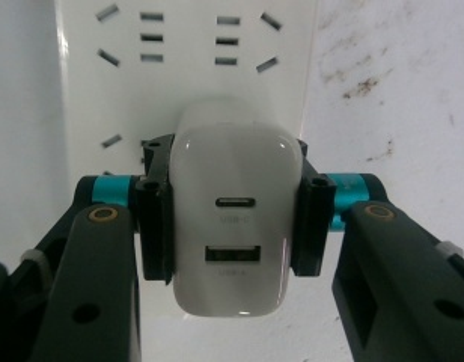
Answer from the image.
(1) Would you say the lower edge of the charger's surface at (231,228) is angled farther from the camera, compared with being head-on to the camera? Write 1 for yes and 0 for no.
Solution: 1
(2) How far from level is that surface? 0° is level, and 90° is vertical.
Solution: 4 deg.
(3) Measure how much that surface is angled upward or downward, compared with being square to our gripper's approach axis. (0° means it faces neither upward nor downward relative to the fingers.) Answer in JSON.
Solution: {"direction": "none", "degrees": 0}
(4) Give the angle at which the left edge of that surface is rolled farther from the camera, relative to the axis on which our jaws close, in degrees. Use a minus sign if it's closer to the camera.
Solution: 1
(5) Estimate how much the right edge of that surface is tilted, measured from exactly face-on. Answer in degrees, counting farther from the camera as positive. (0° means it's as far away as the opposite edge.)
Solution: 5
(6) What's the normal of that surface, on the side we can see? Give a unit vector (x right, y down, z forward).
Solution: [0.09, 0.31, -0.95]
